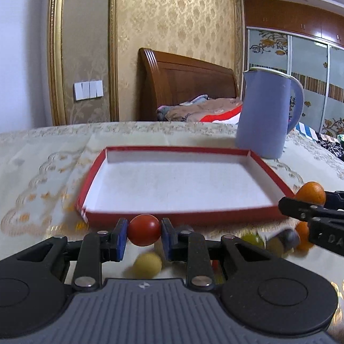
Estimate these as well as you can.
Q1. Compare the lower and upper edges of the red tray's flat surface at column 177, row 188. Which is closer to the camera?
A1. lower

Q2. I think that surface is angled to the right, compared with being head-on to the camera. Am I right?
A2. yes

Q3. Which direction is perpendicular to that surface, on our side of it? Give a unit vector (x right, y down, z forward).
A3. [0.08, -0.86, -0.50]

